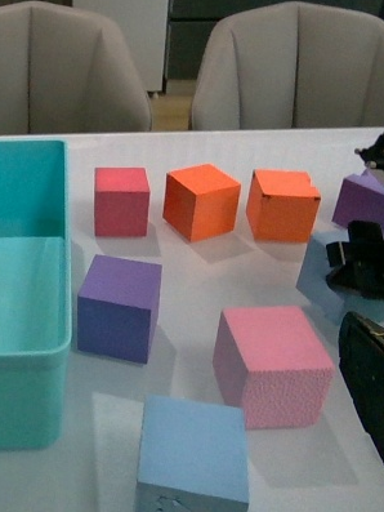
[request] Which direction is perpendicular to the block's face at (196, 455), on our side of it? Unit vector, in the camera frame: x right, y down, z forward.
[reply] x=0.12, y=-0.81, z=-0.58
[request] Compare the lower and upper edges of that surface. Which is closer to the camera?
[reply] lower
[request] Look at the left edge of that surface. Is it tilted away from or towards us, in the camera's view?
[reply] towards
